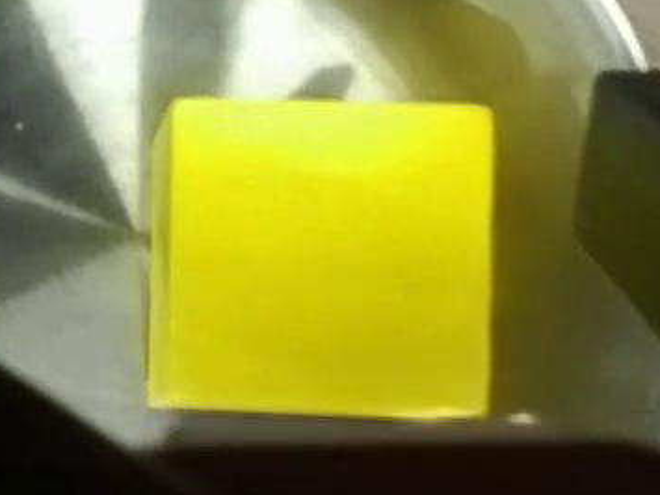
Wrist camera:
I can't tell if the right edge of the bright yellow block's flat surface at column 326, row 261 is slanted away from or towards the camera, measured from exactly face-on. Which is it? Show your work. Normal (right, down, forward): (0.21, 0.12, -0.97)
Result: Away from the camera
